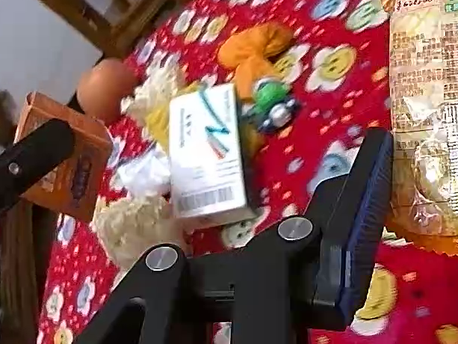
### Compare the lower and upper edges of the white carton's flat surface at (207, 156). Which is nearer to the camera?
Lower.

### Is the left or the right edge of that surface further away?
Left.

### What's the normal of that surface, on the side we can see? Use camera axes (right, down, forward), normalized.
x=-0.41, y=-0.42, z=-0.81

